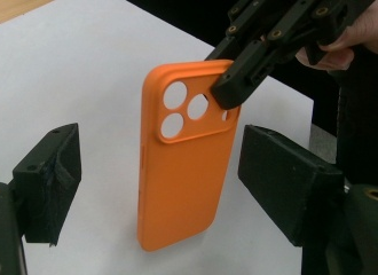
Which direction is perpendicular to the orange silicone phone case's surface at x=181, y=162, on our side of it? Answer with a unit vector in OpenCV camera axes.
(0.57, 0.42, -0.71)
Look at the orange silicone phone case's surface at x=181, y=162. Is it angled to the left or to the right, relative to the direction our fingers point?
To the right.
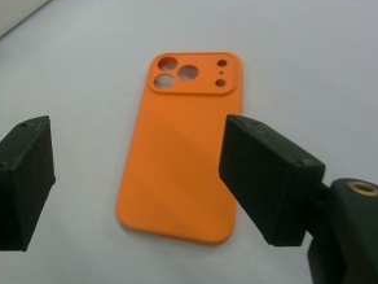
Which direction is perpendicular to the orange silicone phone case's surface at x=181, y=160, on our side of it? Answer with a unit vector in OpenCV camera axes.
(-0.03, -0.47, -0.88)
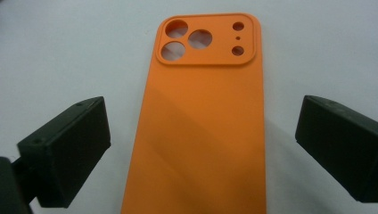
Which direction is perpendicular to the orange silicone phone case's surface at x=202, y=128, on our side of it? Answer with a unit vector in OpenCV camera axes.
(-0.15, -0.35, -0.93)
